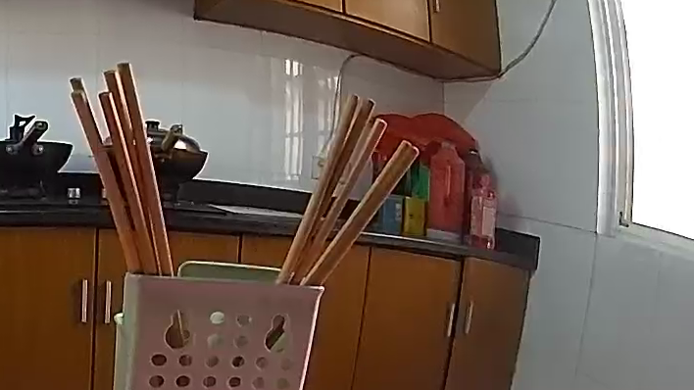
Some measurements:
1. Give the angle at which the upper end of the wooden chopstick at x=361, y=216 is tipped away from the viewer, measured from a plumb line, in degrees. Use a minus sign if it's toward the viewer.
-3
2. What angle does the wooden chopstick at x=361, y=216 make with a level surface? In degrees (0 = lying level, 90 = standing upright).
60°
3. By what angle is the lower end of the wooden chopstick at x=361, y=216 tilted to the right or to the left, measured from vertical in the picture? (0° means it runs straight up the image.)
To the left by 36°
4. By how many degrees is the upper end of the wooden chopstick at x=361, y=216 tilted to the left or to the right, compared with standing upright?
To the right by 30°
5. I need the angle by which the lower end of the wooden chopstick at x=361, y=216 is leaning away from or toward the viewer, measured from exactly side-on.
Away from the viewer by 3°
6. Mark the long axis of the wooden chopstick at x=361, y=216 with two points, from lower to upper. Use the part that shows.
x=309, y=287 and x=412, y=144
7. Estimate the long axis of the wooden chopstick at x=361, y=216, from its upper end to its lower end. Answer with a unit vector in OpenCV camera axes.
x=-0.59, y=0.80, z=0.04
